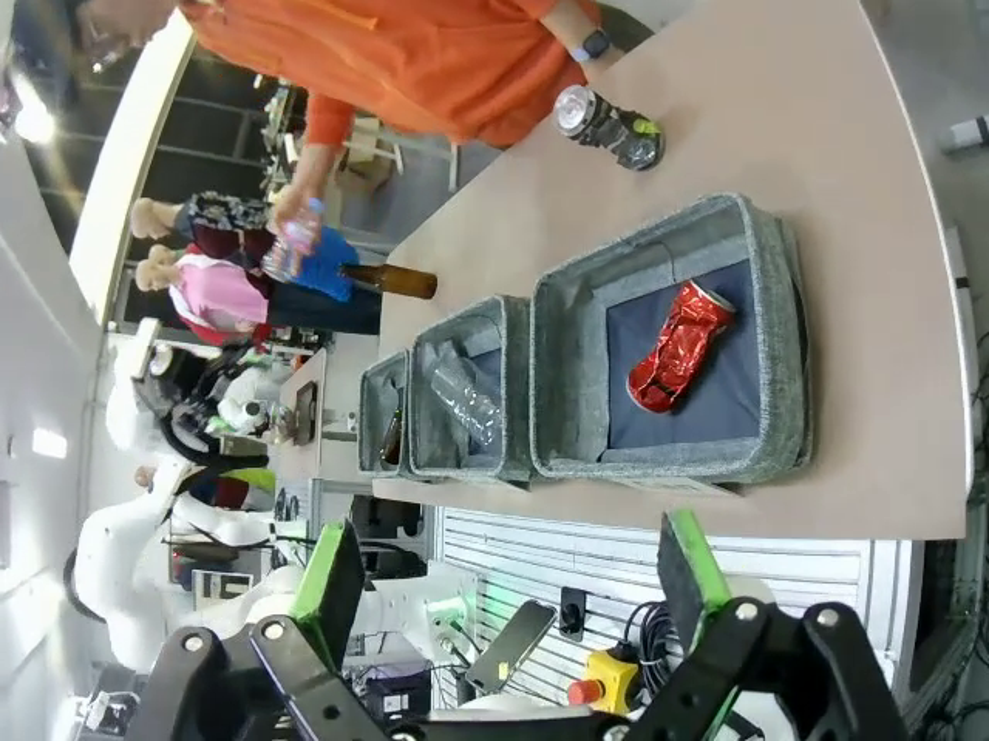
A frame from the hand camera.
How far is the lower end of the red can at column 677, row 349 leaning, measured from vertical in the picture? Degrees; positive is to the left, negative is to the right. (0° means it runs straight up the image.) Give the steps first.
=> Ends: lower column 642, row 407; upper column 712, row 291
Result: 31
